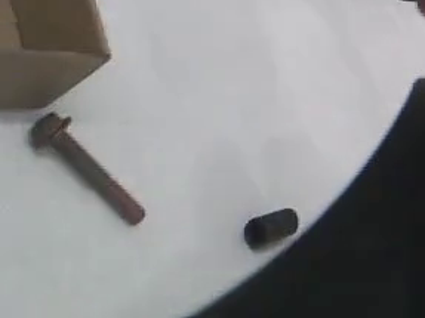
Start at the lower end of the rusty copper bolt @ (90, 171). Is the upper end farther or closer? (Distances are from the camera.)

closer

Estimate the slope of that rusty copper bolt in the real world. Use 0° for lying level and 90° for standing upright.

5°

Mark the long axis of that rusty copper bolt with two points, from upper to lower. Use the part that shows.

(40, 118) and (140, 222)

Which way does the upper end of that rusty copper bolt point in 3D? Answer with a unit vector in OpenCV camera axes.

(-0.63, -0.71, -0.33)

